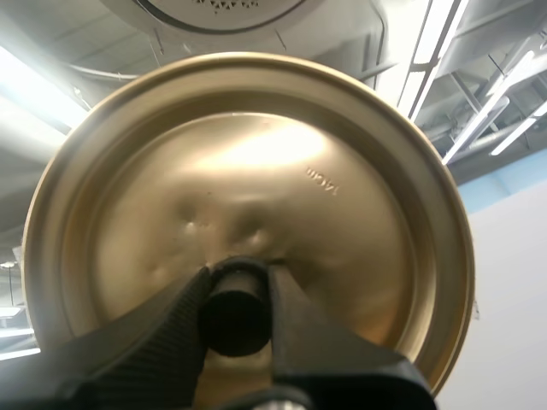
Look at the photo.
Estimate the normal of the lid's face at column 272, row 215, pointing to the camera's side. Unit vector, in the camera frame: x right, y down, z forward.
(-0.06, 0.07, -1.00)
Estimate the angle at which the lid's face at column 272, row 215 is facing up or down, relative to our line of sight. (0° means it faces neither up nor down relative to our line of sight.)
6° down
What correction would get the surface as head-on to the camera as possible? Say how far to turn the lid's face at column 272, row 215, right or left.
turn it 4° right
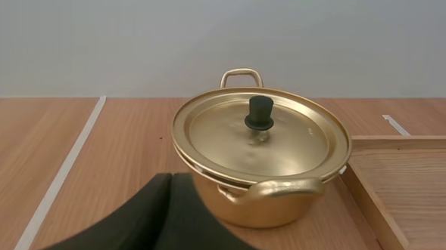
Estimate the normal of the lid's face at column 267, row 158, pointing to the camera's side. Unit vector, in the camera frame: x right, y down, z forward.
(0.06, -0.85, -0.52)
